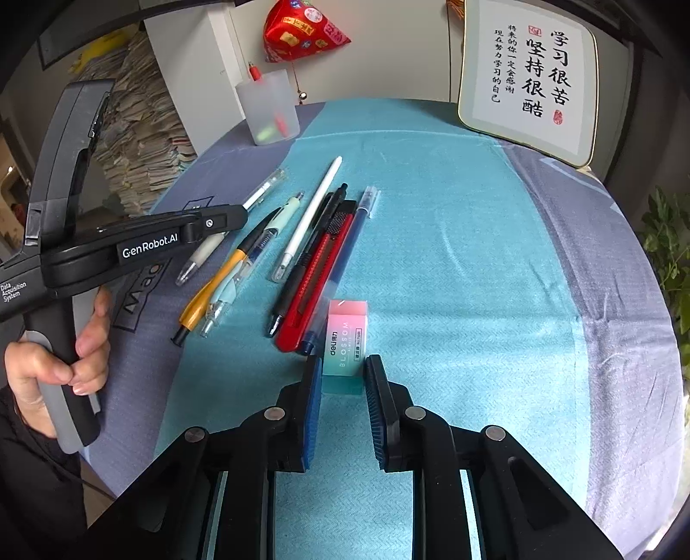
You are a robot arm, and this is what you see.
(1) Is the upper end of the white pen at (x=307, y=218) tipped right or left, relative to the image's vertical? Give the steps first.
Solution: Ends: upper (x=341, y=156); lower (x=275, y=282)
Result: right
